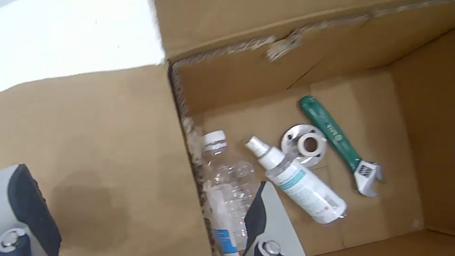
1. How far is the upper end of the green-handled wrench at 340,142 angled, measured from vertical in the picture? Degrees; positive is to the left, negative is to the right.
39
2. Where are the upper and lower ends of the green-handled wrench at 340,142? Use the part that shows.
303,97 and 380,194
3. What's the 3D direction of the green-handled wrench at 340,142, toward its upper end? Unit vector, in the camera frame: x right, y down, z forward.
x=-0.63, y=-0.77, z=0.01
